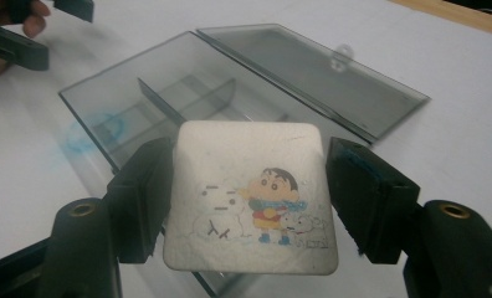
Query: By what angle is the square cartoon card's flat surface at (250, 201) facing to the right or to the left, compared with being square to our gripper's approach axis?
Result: 3 degrees to the left
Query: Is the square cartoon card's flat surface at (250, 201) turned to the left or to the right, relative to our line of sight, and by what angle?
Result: 3 degrees to the right
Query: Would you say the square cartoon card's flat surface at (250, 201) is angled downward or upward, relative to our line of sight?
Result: upward
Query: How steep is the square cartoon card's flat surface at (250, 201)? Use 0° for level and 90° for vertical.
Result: 11 degrees
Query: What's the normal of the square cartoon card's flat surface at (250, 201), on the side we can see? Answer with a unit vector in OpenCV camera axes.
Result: [0.03, -0.44, -0.90]
